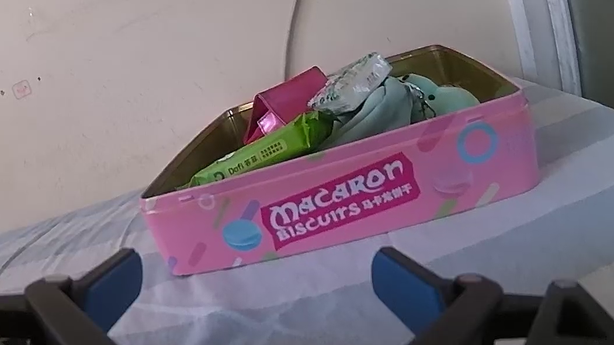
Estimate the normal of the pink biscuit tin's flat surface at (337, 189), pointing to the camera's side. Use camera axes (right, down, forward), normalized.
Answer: x=-0.09, y=0.40, z=-0.91
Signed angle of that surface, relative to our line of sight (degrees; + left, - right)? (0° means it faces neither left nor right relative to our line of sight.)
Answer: 1
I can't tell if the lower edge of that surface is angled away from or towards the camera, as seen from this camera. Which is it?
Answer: Away from the camera.
